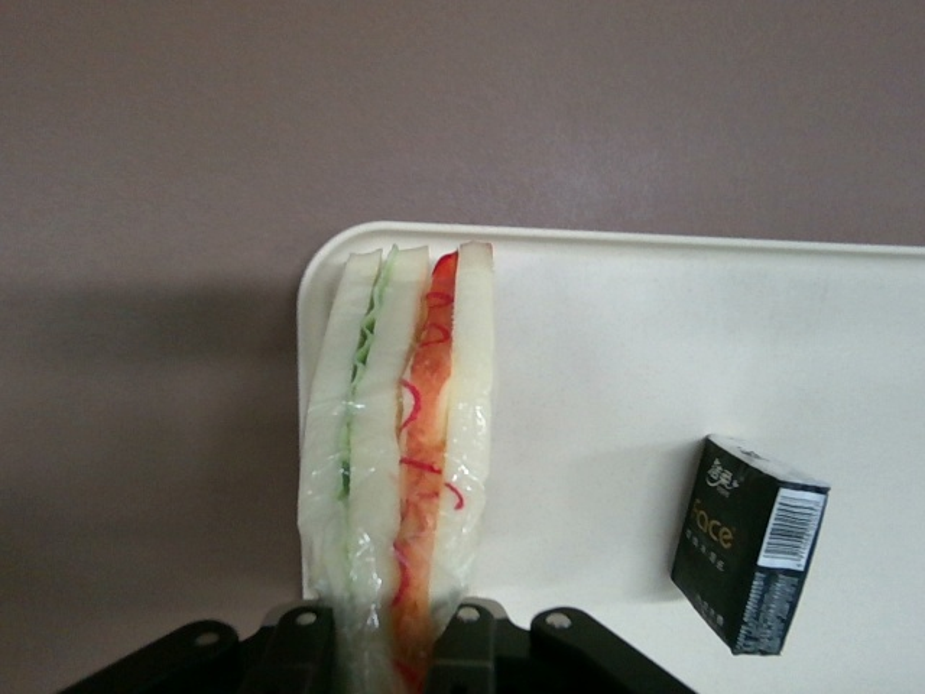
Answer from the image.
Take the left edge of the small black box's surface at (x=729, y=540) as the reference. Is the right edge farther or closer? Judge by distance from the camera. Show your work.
Normal (right, down, forward): (-0.96, -0.16, -0.22)
Result: Closer.

